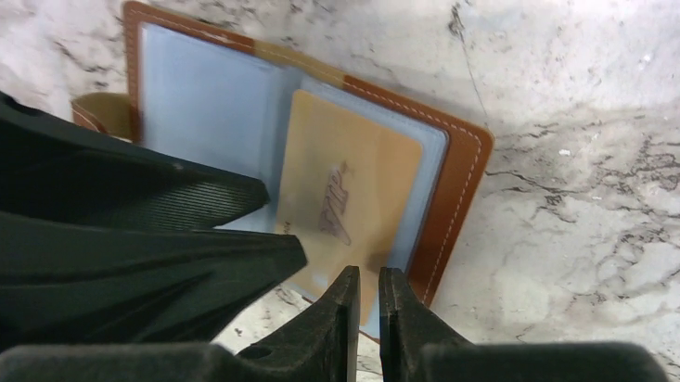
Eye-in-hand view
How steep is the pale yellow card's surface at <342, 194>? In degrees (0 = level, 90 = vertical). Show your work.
Normal (right, down, forward): (-0.52, 0.25, -0.82)
Up: (-0.39, 0.34, -0.86)
Result: 9 deg

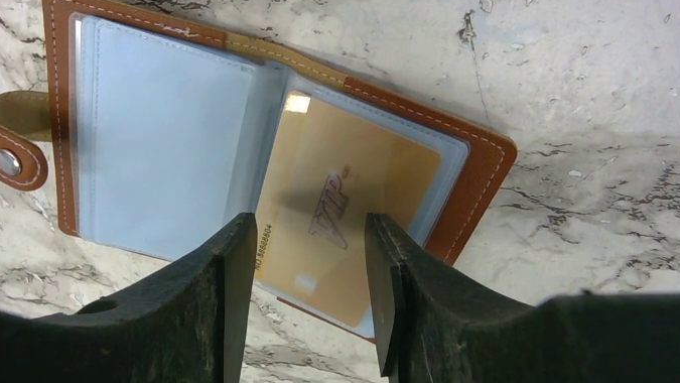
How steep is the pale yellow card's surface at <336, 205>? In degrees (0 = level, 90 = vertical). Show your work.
Normal (right, down, forward): (-0.19, 0.48, -0.86)
Up: (-0.24, 0.49, -0.84)
Result: 4 deg

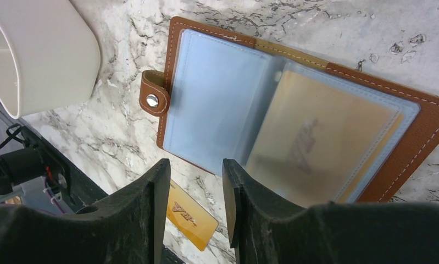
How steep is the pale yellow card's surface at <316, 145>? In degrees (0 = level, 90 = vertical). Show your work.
Normal (right, down, forward): (-0.55, 0.30, -0.78)
Up: (-0.57, 0.29, -0.77)
Result: 1 deg

